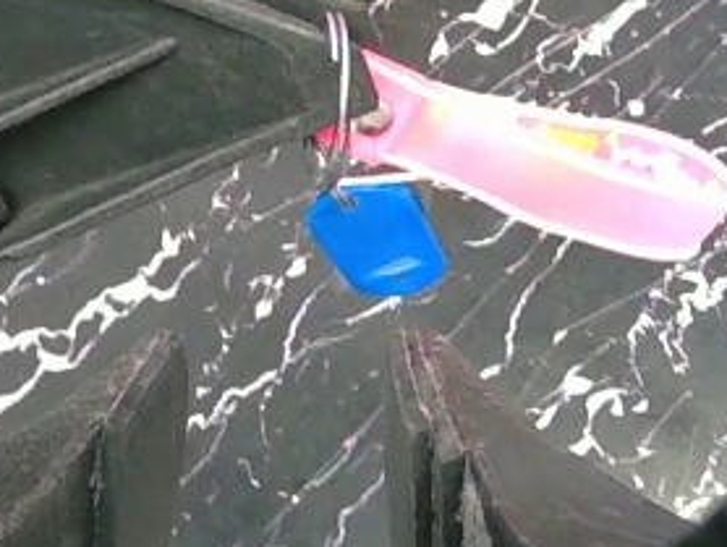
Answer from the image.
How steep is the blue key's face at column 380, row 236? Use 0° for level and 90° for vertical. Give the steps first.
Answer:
Normal (right, down, forward): x=-0.03, y=0.50, z=-0.87
Up: x=-0.26, y=-0.37, z=-0.89
Result: 54°.
